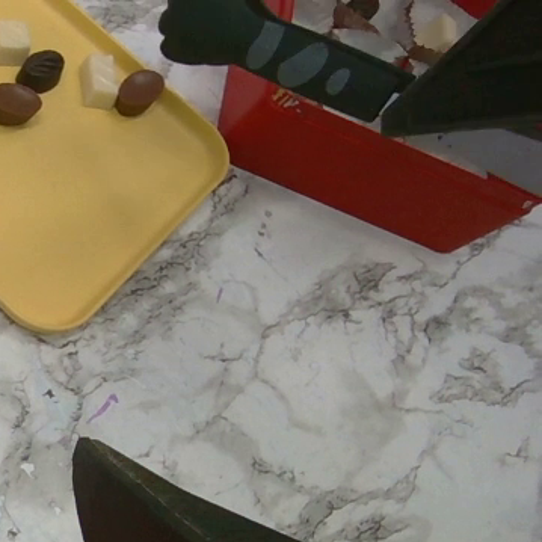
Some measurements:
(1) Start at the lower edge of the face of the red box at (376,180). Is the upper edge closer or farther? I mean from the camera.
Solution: Closer.
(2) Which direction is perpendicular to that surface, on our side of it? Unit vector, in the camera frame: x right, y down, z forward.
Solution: x=-0.07, y=0.81, z=-0.58
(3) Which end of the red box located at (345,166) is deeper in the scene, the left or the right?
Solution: The right end.
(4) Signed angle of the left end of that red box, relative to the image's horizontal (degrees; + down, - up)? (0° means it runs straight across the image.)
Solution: -25
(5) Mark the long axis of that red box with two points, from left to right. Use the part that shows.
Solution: (209,103) and (505,239)
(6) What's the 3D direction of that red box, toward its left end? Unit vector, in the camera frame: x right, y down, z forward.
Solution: x=-0.79, y=-0.42, z=-0.46
